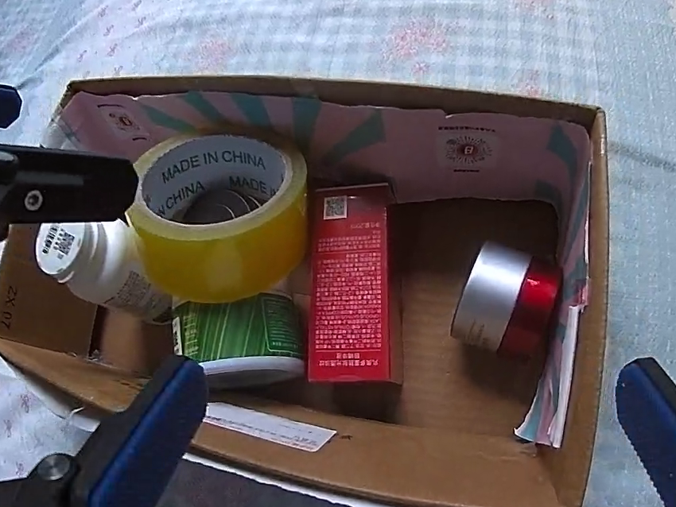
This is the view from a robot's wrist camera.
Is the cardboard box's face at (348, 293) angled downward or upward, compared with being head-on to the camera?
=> upward
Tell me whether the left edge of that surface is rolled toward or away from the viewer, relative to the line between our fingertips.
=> away from the viewer
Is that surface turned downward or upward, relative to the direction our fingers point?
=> upward
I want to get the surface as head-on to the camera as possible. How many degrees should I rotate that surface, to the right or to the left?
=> turn it 16 degrees to the right
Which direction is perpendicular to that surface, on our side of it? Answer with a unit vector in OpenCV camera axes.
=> [-0.29, -0.31, -0.91]
